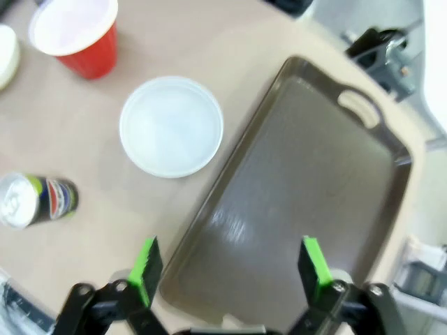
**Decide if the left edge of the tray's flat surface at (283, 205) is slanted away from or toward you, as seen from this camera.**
Toward me

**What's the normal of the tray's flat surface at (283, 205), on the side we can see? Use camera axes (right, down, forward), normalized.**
[0.19, -0.08, -0.98]

